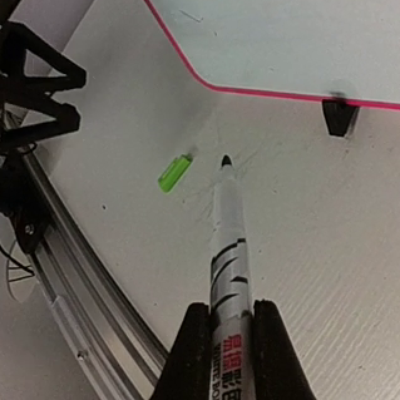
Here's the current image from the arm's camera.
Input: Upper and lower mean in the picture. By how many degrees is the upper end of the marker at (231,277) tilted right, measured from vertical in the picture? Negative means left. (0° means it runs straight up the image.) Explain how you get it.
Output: Ends: upper (229,156); lower (233,399)
Result: -1
